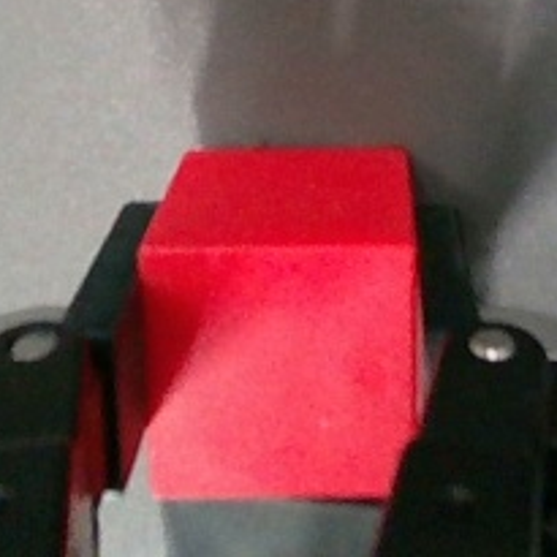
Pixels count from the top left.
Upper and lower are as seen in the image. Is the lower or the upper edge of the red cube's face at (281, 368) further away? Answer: lower
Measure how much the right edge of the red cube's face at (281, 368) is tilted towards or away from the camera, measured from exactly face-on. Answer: towards by 4 degrees
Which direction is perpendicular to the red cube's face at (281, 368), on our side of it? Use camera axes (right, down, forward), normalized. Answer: x=-0.06, y=0.42, z=-0.91
